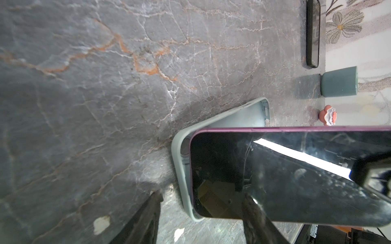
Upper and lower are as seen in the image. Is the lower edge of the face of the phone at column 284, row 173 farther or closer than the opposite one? Farther.
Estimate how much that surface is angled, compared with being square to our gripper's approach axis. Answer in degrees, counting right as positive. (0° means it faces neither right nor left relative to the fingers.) -6
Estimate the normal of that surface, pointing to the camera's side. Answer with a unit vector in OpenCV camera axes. [-0.12, 0.17, -0.98]
